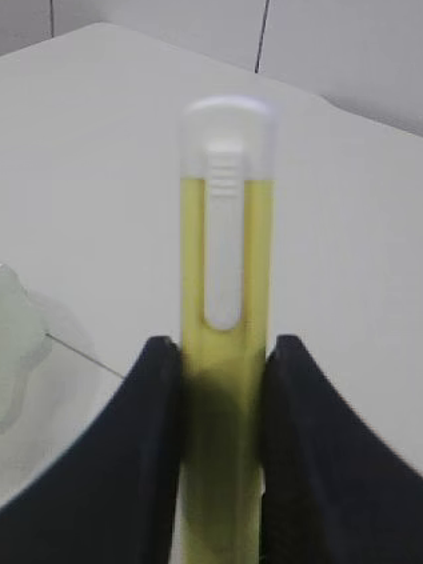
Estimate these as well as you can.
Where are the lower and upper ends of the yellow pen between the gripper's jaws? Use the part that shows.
(221, 563) and (228, 96)

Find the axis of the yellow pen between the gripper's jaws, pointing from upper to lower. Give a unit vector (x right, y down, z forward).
[-0.01, 0.97, 0.23]

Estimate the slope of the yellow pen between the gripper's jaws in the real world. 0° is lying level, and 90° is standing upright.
63°

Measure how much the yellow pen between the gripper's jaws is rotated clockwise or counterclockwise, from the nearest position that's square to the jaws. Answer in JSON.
{"direction": "CW", "degrees": 1}

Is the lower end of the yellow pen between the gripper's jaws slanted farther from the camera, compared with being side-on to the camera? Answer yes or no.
yes

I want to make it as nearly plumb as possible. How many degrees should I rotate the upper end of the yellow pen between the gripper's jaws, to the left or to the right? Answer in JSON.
{"turn": "right", "degrees": 9}

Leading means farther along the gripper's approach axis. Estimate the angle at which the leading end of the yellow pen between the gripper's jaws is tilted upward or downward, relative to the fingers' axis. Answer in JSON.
{"direction": "up", "degrees": 73}

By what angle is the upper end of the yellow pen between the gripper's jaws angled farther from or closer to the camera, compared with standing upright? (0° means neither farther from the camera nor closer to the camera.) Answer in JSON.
{"direction": "farther", "degrees": 26}

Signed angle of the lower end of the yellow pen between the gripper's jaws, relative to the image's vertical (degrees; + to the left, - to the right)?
1

